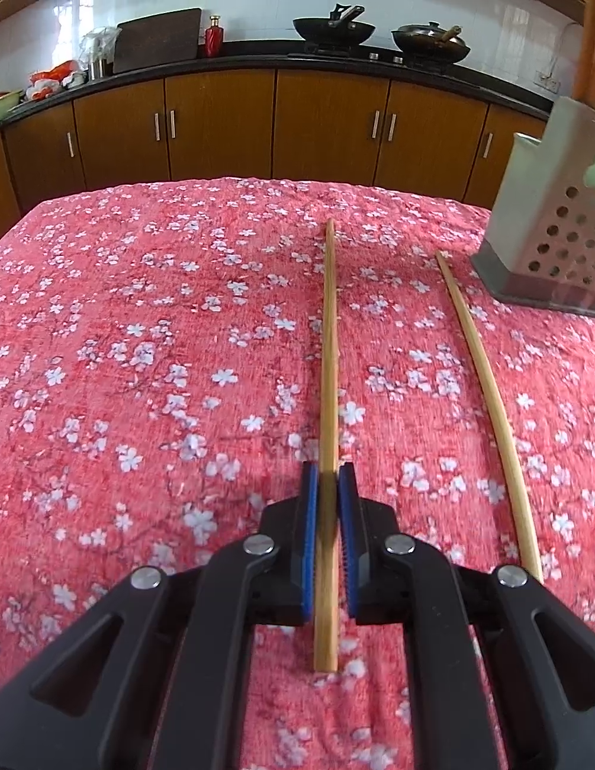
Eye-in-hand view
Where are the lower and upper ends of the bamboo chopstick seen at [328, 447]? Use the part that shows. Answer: [325, 671] and [330, 219]
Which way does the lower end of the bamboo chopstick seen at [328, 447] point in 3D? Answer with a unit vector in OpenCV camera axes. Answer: x=-0.06, y=0.78, z=-0.63
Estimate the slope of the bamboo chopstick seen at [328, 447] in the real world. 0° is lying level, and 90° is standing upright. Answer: 1°.
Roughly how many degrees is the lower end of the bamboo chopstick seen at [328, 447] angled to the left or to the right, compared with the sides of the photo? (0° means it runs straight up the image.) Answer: Left by 1°.
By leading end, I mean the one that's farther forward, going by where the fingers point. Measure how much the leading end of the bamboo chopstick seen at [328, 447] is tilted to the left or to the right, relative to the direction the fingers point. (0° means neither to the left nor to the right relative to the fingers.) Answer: Right by 1°.
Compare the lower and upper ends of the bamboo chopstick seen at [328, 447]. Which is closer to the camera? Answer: Lower.
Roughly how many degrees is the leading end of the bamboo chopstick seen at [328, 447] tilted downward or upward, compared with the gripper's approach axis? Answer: Up by 36°.
